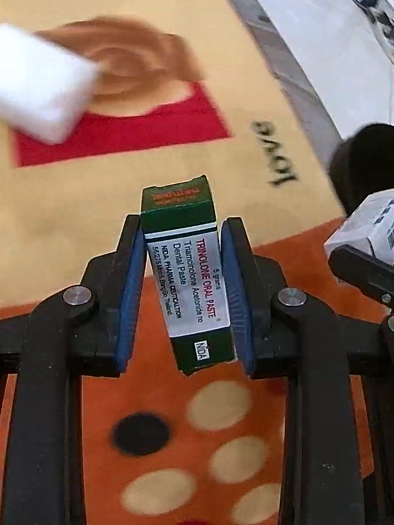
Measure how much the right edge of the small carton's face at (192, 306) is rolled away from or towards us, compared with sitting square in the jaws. 0°.
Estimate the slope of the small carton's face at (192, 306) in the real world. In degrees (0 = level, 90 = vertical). 46°.
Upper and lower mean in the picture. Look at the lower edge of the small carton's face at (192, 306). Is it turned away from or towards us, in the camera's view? Away from us.
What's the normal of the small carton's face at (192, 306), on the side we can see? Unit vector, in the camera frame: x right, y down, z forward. x=0.05, y=0.51, z=-0.86
